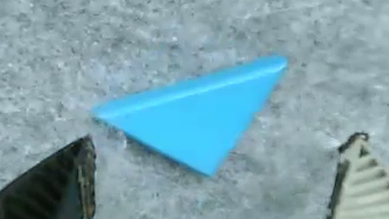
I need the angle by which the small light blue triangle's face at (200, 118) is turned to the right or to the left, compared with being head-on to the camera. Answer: right by 5 degrees
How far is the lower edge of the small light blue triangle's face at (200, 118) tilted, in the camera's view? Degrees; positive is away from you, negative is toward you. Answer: 22
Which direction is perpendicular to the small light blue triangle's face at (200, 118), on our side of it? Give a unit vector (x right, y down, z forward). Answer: x=0.07, y=0.36, z=-0.93
